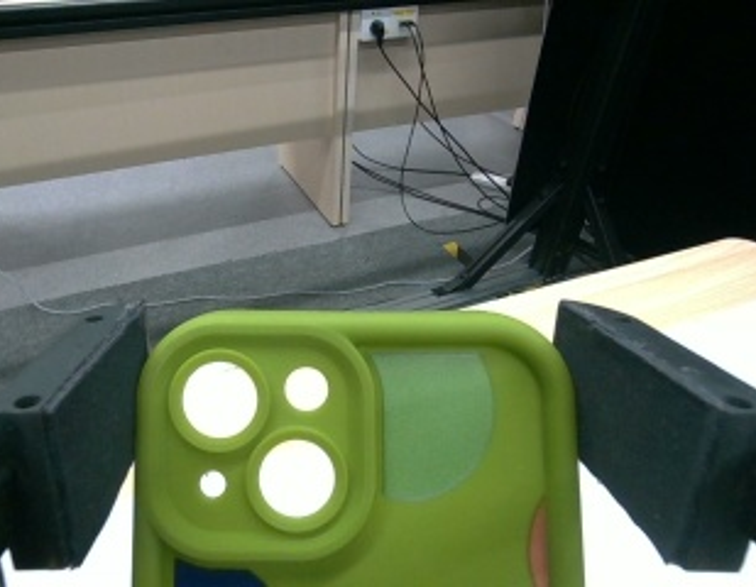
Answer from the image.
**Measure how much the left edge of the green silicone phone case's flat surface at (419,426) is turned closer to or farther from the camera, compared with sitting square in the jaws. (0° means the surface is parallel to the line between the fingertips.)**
closer to the camera by 2°

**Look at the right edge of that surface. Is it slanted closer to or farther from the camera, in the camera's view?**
farther from the camera

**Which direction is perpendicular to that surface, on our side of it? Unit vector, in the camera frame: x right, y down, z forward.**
x=0.16, y=-0.07, z=-0.98

